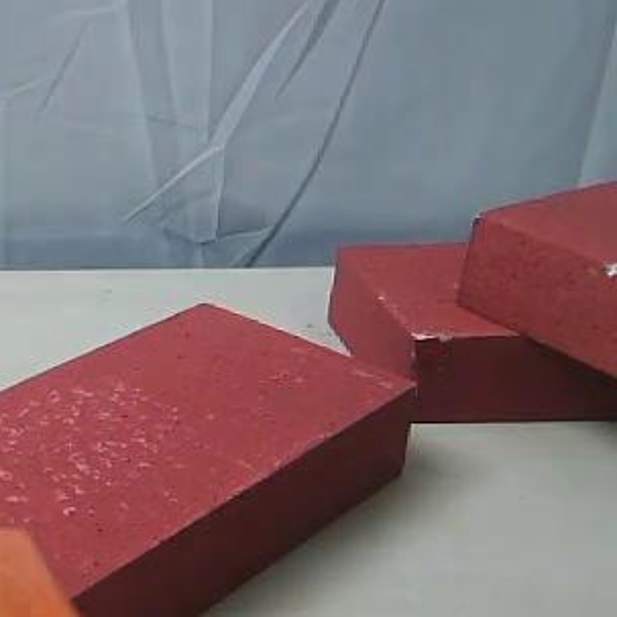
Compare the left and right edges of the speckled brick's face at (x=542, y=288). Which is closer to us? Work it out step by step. Normal (right, down, forward): [-0.77, 0.21, -0.60]
Result: right
